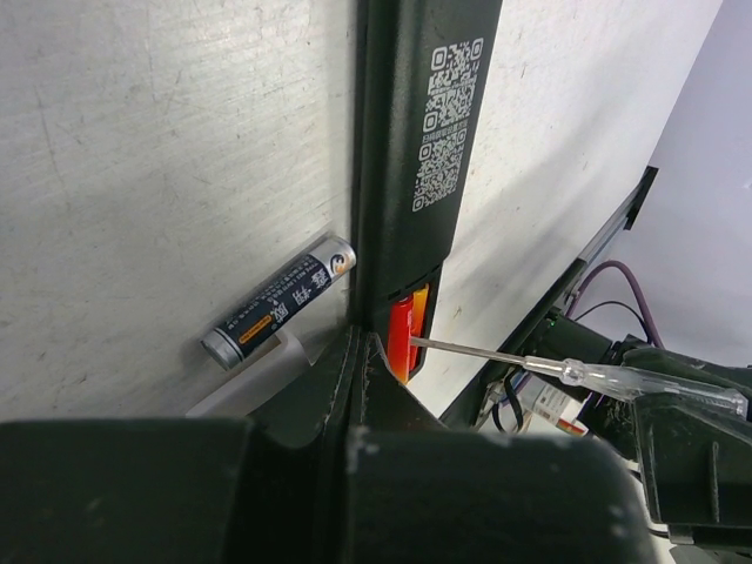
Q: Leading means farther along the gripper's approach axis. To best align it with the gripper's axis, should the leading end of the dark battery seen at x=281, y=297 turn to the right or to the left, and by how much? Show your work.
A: Ends: right x=347, y=242; left x=211, y=356
Axis, left to right (right, down, forward): (0.62, -0.59, 0.52)
Fingers: (0.01, -0.77, 0.64)
Result: turn it 38 degrees left
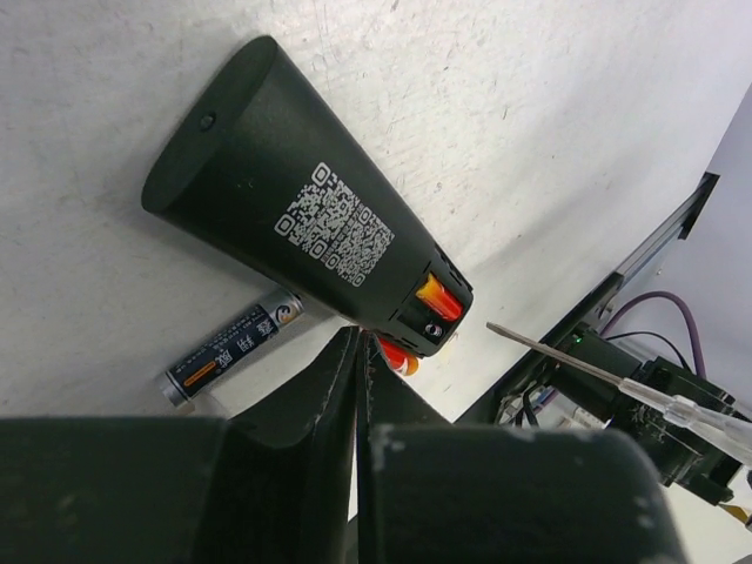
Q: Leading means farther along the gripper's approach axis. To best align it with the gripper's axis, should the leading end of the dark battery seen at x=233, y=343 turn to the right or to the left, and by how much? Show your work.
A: Ends: right x=296, y=296; left x=165, y=395
Axis, left to right (right, down, forward): (0.70, -0.57, 0.42)
Fingers: (0.01, -0.77, 0.64)
Result: turn it 44 degrees left
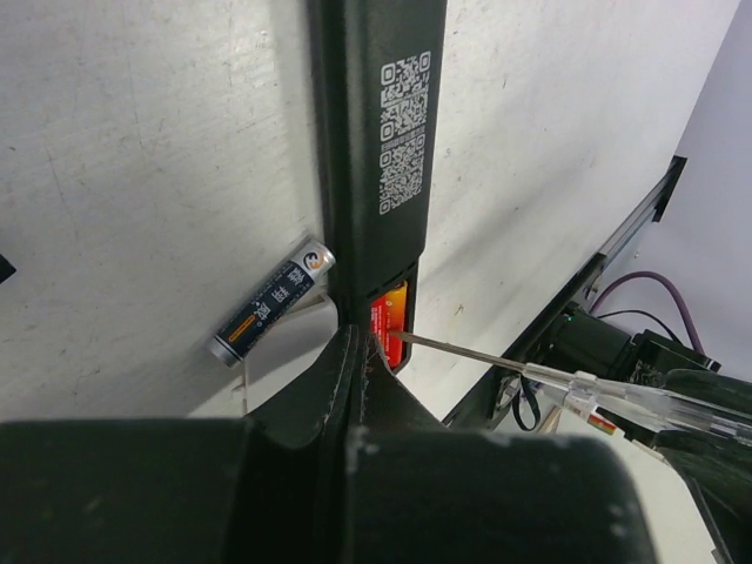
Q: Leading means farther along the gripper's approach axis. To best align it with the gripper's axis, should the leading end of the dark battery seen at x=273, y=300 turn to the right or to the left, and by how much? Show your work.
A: Ends: upper x=325, y=247; lower x=217, y=356
Axis, lower to upper (right, down, forward): (0.63, -0.70, 0.34)
Fingers: (0.01, -0.77, 0.64)
Result: turn it 40 degrees left
